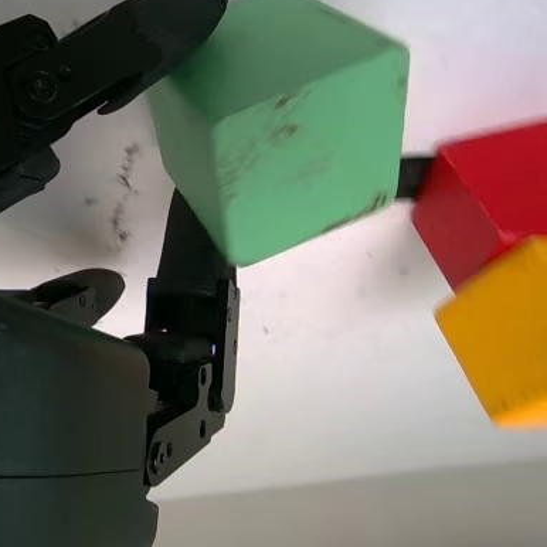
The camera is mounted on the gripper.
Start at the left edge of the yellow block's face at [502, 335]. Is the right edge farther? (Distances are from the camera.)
no

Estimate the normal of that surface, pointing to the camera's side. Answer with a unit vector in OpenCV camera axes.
x=-0.84, y=0.00, z=-0.54

